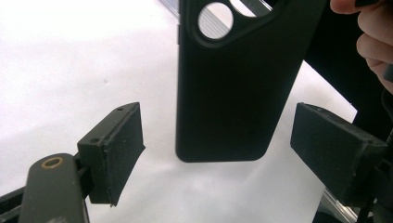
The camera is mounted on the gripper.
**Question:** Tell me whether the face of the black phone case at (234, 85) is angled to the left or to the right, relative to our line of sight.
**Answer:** Right

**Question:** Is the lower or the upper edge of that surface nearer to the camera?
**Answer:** Upper

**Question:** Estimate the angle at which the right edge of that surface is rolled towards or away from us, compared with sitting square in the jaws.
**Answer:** 5° away

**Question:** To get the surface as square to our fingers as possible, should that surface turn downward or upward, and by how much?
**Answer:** Turn it 17° up

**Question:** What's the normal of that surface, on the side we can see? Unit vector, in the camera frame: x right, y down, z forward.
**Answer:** [0.09, 0.58, -0.81]

